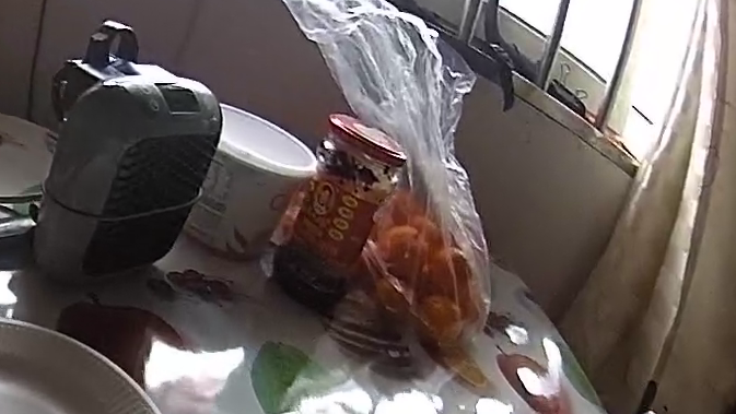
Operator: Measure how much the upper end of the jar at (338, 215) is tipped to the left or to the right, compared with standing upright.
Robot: 2° left.
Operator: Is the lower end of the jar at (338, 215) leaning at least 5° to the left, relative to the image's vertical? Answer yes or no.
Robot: Yes.
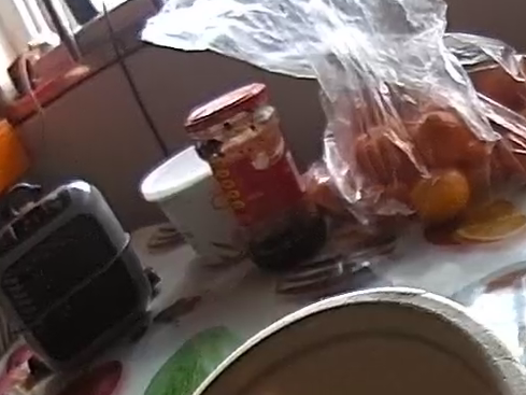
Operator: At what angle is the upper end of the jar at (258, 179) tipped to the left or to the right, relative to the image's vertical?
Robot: 27° left.
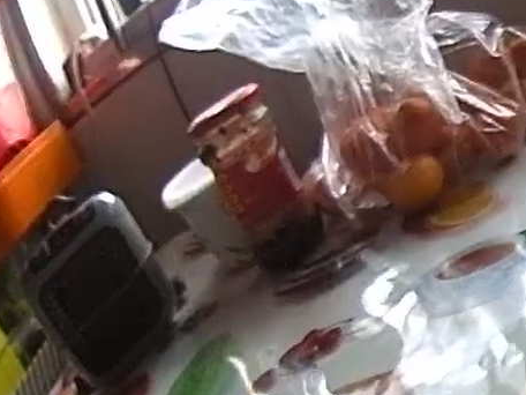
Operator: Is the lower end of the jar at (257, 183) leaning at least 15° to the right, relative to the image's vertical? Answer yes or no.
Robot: Yes.
